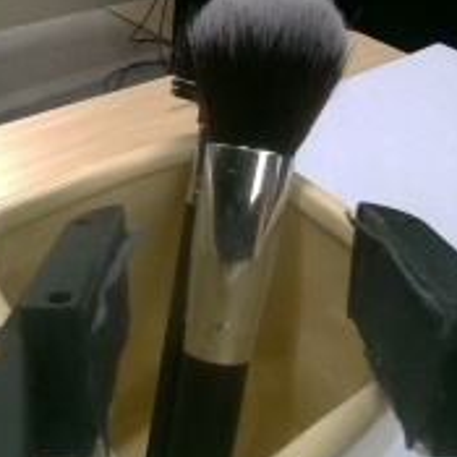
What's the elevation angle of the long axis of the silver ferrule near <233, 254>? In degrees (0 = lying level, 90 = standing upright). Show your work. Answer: Ends: lower <215, 362>; upper <250, 148>
Axis, upper to lower (right, down, forward): (-0.16, 0.97, 0.19)
Up: (0.15, -0.75, -0.64)
Result: 61 degrees
